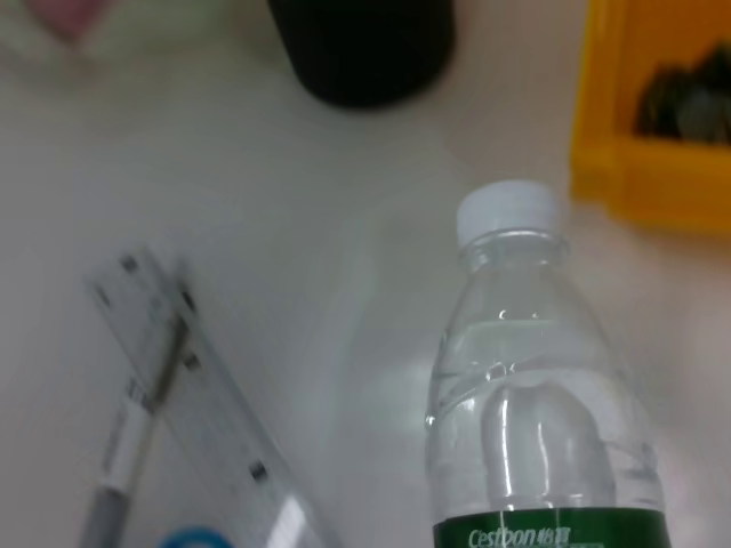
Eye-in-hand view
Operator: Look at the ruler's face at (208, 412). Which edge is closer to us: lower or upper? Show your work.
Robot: Normal (right, down, forward): x=-0.17, y=-0.42, z=-0.89
Result: the lower edge
